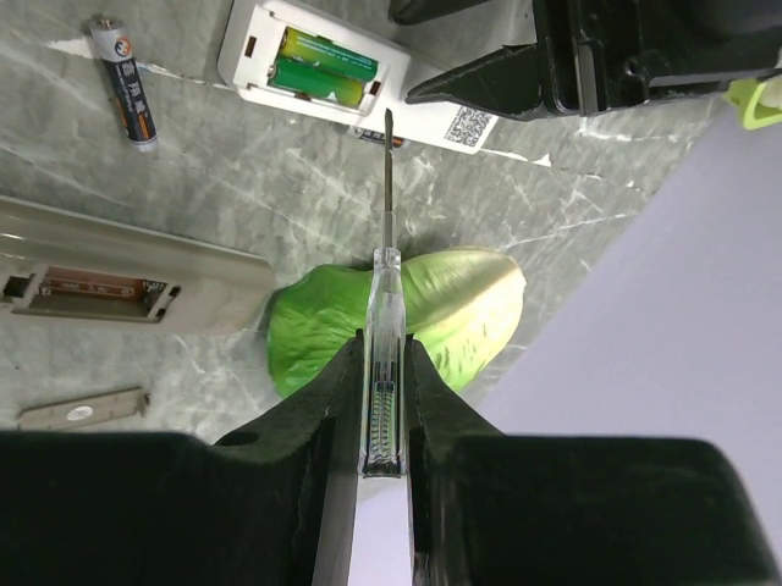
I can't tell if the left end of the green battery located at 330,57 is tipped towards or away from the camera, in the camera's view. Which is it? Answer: towards
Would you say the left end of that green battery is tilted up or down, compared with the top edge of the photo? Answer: up
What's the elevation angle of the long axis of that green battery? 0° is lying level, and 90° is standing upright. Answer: 1°
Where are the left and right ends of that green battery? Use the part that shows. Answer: 282,39 and 376,74
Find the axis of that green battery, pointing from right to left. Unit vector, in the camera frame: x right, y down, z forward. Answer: (-0.70, 0.06, -0.71)
